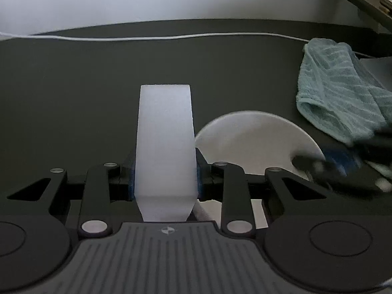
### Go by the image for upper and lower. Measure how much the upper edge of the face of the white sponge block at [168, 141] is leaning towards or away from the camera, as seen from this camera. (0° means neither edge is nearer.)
32 degrees away

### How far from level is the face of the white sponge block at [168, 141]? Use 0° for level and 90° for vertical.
5 degrees

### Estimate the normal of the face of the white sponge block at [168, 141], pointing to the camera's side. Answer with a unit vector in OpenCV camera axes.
(0.10, -0.51, -0.85)

